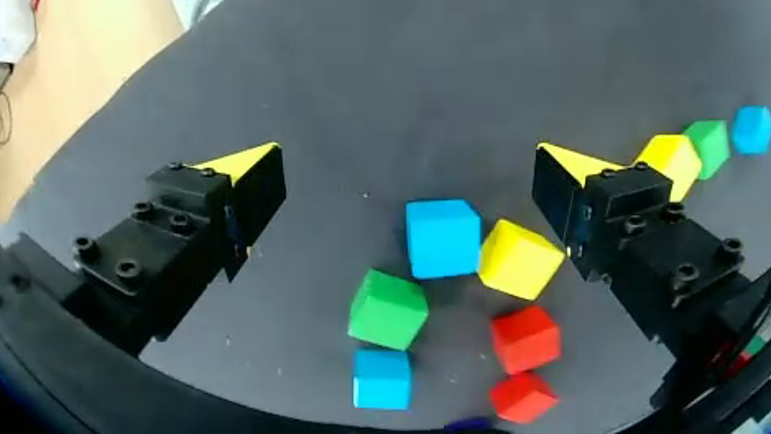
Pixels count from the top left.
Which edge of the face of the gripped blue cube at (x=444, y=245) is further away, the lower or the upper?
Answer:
lower
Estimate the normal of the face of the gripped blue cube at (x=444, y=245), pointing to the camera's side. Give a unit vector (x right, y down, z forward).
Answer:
x=-0.04, y=0.31, z=-0.95
